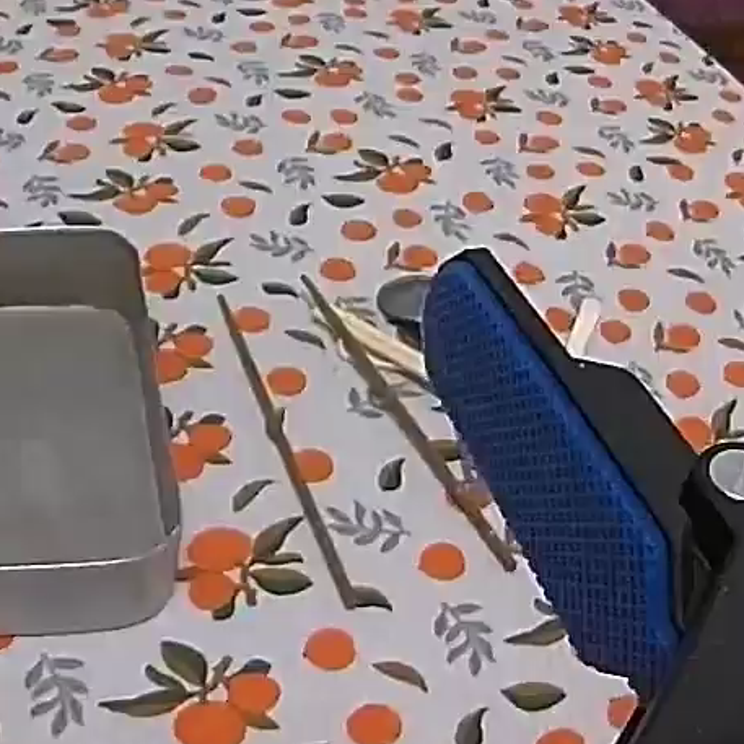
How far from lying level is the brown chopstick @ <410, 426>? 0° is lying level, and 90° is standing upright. 3°
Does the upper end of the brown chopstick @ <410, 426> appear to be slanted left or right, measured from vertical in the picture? Left
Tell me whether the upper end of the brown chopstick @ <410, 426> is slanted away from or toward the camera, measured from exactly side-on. Away
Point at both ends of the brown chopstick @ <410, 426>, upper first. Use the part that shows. <303, 282> and <515, 569>
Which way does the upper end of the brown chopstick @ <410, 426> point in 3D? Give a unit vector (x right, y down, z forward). [-0.52, -0.69, 0.50]
